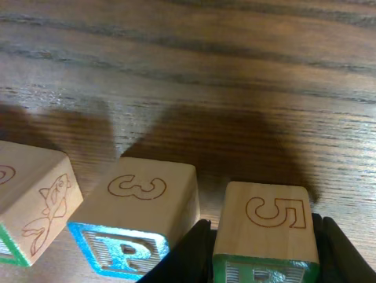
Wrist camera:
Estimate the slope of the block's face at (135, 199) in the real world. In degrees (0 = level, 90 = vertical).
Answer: 88 deg.
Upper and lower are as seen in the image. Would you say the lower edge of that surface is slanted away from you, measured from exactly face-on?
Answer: Nope.
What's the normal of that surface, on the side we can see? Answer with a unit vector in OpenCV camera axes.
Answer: [-0.03, -0.79, -0.61]
